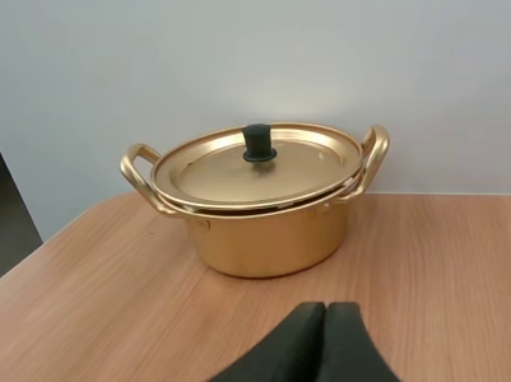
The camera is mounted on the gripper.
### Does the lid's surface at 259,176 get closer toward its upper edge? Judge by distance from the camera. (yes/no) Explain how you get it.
Normal (right, down, forward): [-0.15, -0.89, -0.43]
Result: No

